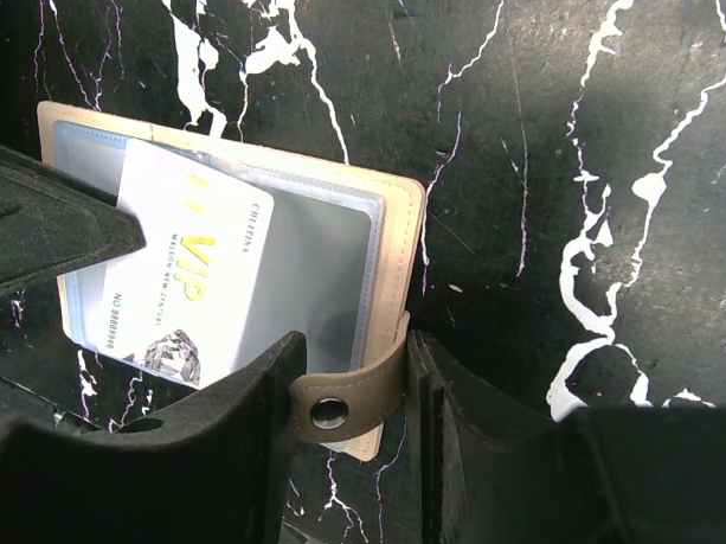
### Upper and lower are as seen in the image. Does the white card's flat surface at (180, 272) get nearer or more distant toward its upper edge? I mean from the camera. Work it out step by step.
Normal (right, down, forward): (-0.32, 0.30, -0.90)
Result: Nearer

